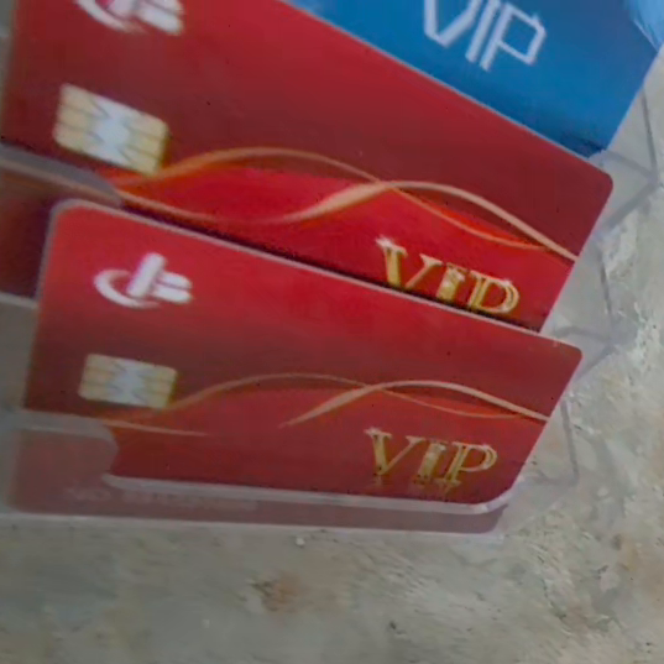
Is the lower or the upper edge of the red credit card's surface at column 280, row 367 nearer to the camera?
upper
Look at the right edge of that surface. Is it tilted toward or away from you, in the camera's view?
away
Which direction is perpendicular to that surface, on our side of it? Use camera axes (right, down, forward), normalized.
(0.35, 0.60, -0.71)
